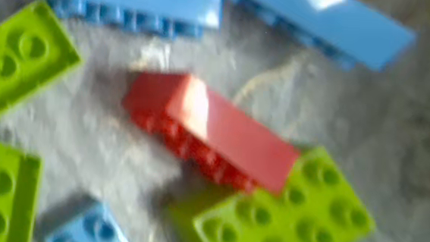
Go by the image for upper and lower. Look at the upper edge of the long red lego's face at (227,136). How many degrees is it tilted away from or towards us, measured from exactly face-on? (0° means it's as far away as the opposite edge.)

Towards us by 6 degrees

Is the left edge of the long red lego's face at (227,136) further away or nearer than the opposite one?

Nearer

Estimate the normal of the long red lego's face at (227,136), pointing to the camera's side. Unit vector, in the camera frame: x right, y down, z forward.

(0.56, 0.07, -0.83)

